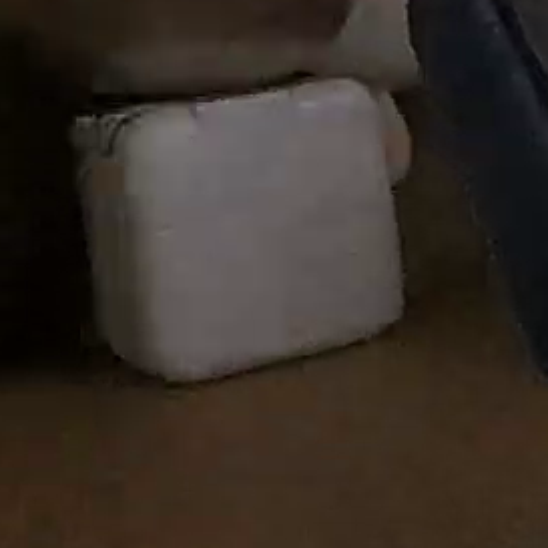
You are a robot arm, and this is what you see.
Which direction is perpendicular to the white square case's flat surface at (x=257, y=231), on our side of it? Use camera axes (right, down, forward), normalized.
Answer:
(0.35, 0.16, -0.92)
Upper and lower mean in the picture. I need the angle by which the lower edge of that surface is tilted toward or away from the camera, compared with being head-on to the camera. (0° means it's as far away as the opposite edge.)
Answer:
Away by 8 degrees.
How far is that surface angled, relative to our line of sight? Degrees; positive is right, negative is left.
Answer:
20
